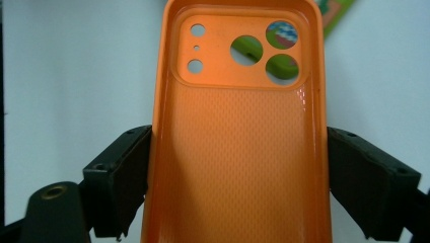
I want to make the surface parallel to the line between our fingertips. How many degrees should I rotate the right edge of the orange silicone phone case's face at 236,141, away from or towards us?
turn it away from us by 1 degree
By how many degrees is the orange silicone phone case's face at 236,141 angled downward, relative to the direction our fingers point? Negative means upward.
-29
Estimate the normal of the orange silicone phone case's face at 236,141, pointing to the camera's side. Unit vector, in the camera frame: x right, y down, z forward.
x=-0.01, y=-0.21, z=-0.98
